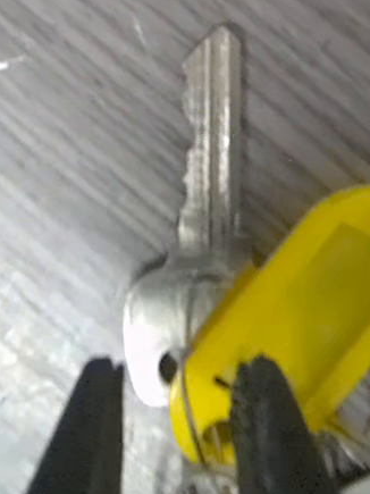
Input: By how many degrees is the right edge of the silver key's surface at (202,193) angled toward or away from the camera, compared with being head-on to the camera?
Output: toward the camera by 5 deg
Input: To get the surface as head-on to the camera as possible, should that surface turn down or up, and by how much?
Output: turn it up by 22 deg
